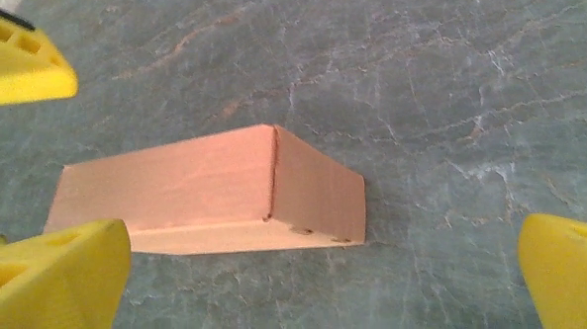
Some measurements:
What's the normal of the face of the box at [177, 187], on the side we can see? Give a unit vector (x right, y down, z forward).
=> x=-0.51, y=-0.24, z=-0.83
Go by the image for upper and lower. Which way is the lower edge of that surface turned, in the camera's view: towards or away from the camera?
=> towards
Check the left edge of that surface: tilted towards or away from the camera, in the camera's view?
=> away
